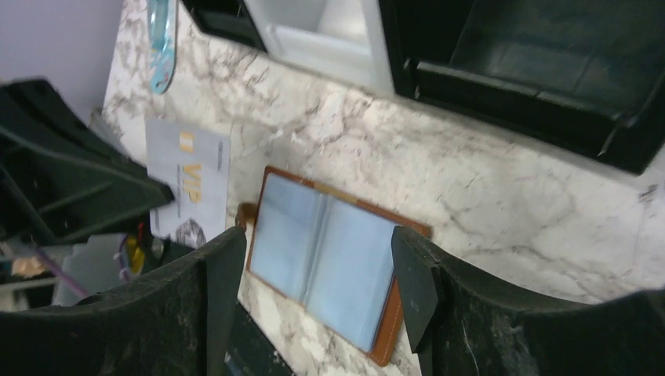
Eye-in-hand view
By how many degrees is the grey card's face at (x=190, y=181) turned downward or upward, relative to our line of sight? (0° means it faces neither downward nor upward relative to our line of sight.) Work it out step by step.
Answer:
Normal (right, down, forward): (-0.18, 0.40, -0.90)
Result: down by 27°
